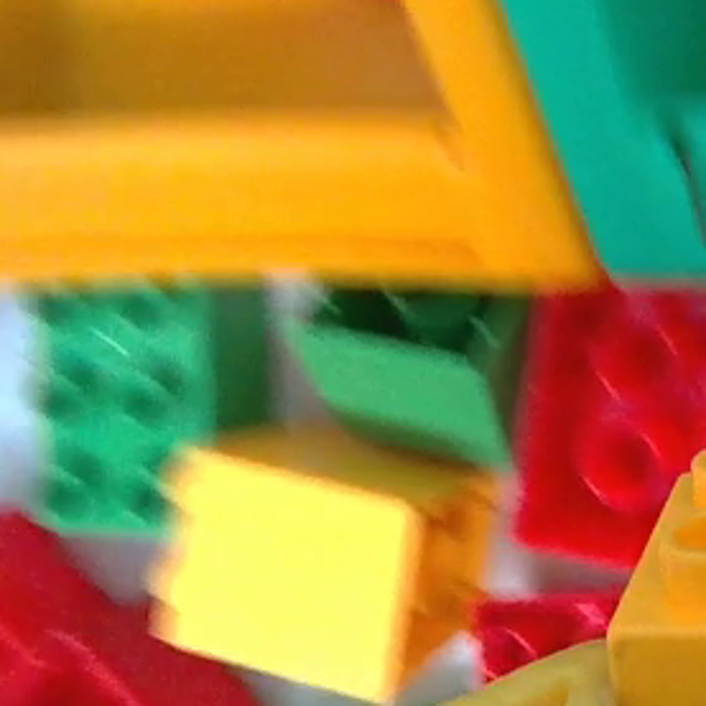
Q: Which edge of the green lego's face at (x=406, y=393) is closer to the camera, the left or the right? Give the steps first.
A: Normal (right, down, forward): [-0.49, 0.71, -0.50]
Result: right
